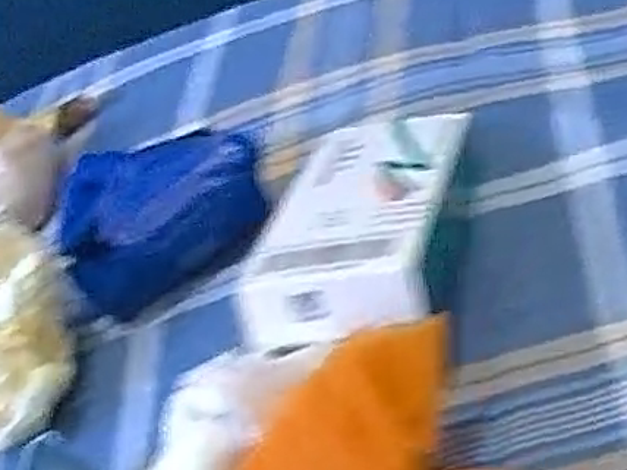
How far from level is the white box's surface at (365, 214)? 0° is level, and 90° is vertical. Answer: 15 degrees.
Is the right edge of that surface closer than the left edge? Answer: Yes.
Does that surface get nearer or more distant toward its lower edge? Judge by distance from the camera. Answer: Nearer.
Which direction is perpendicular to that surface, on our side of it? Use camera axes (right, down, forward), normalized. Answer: (-0.26, -0.86, -0.45)
